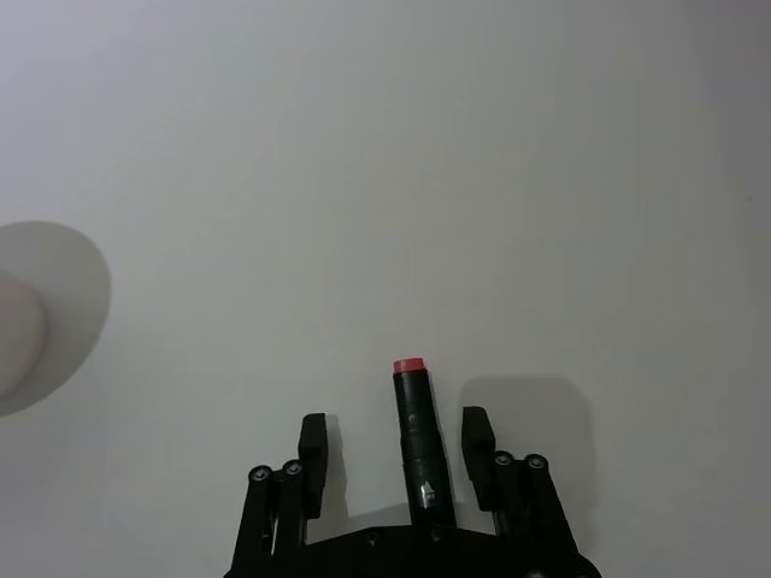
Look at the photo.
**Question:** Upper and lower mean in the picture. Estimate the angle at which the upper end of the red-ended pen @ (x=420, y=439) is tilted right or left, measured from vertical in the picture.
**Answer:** Left by 10 degrees.

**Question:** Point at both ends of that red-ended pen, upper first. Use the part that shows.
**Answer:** (x=406, y=358) and (x=435, y=528)

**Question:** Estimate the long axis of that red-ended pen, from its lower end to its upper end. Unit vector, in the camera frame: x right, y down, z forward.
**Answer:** x=-0.15, y=-0.90, z=0.40

